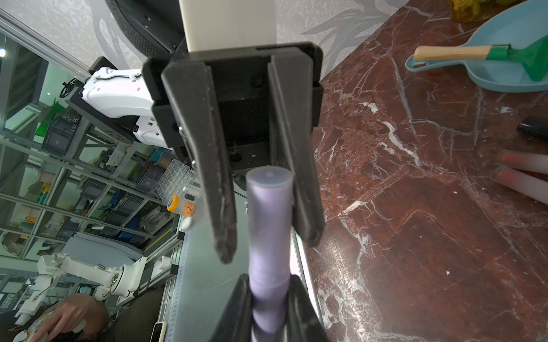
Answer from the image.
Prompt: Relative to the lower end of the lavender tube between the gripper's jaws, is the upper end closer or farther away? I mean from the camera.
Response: closer

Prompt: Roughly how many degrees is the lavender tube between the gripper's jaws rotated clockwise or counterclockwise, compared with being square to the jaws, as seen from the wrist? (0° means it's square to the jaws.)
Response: 1° CW

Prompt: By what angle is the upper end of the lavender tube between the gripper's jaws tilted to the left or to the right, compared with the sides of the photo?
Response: 1° right

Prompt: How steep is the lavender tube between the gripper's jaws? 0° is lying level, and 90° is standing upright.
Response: 36°

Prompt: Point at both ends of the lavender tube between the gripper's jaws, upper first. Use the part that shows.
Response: <271, 166> and <267, 340>

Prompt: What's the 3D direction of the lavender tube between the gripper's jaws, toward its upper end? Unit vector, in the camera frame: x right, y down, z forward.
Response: x=0.03, y=-0.96, z=-0.28

